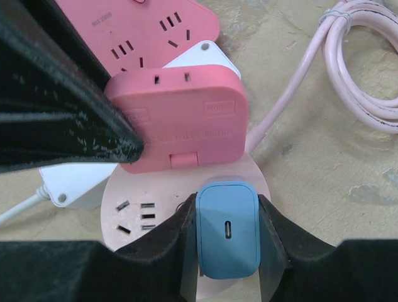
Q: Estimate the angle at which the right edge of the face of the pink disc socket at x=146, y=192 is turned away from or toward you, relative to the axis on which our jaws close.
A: Away by 4°.
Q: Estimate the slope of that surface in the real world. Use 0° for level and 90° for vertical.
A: 19°.
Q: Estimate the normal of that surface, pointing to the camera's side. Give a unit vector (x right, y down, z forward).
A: [-0.05, -0.08, -1.00]
